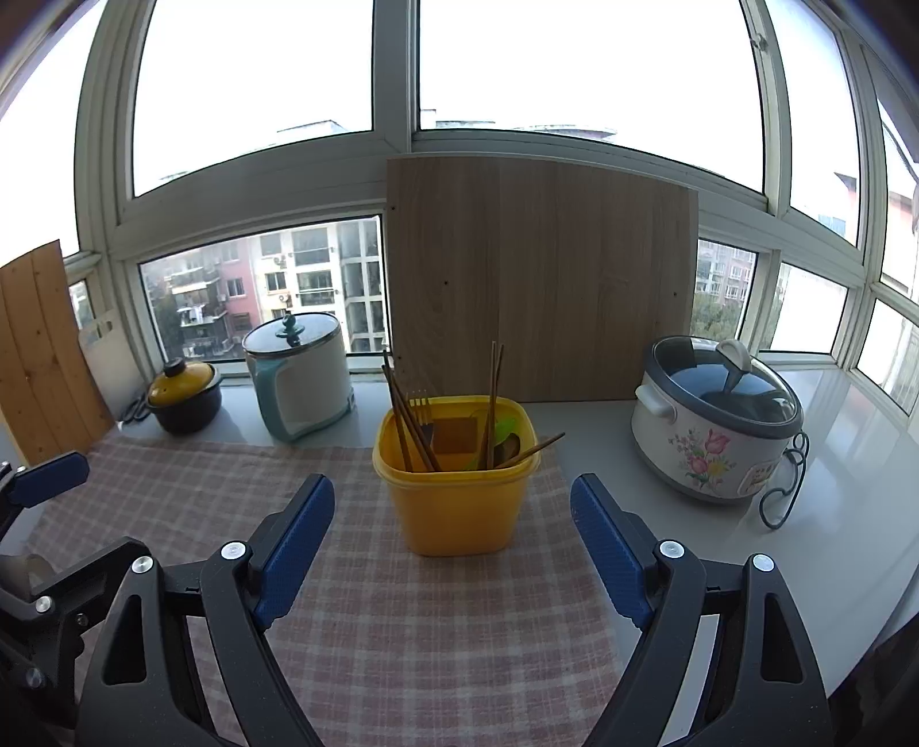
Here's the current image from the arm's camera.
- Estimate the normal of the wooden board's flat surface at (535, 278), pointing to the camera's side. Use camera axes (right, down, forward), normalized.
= [0.02, 0.35, -0.94]
